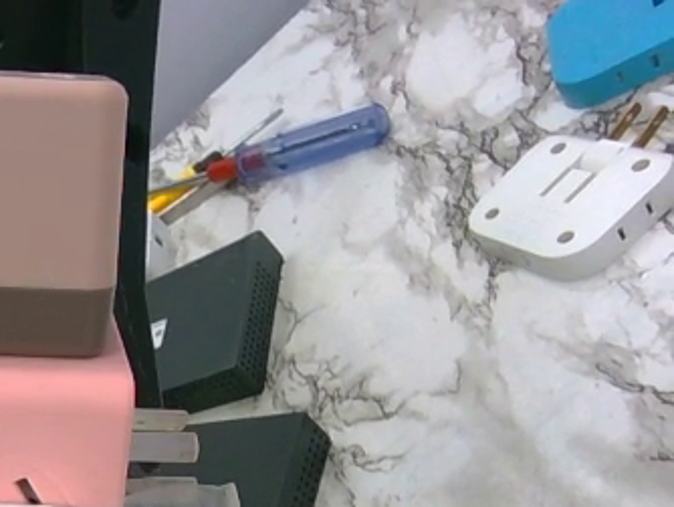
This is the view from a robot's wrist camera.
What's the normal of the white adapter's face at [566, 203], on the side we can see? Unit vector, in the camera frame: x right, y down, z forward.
[-0.50, -0.63, -0.60]
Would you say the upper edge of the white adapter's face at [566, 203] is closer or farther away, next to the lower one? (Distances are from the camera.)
farther away
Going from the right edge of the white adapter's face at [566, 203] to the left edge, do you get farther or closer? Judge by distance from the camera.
farther
